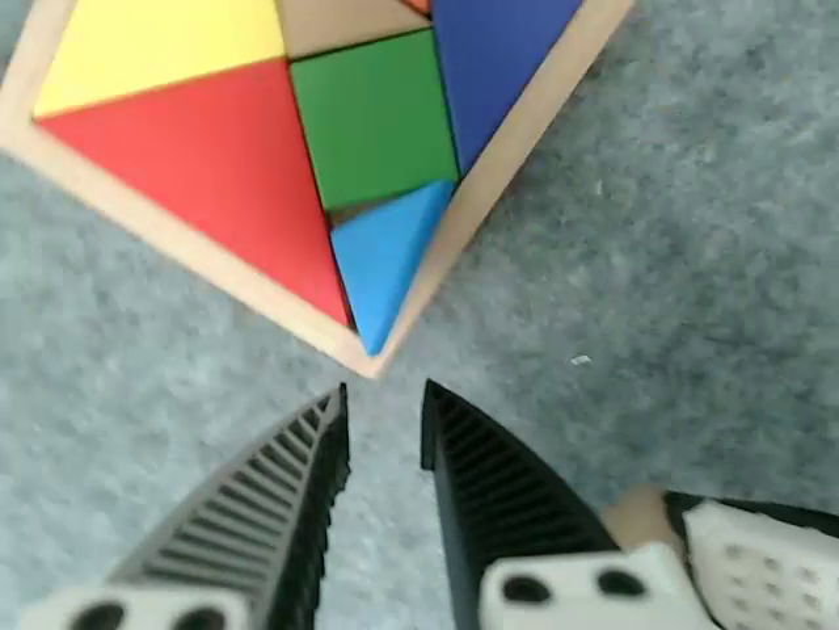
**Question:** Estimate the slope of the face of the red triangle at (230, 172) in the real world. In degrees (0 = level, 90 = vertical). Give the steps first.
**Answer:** Normal (right, down, forward): (-0.09, 0.27, -0.96)
Up: (-0.10, 0.26, -0.96)
Result: 1 degree

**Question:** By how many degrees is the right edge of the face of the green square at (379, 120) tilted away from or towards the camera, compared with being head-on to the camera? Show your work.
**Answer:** Normal (right, down, forward): (-0.05, 0.25, -0.97)
Result: 6 degrees towards

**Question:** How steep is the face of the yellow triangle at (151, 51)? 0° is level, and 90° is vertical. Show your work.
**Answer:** Normal (right, down, forward): (-0.10, 0.25, -0.96)
Up: (-0.10, 0.26, -0.96)
Result: 1 degree

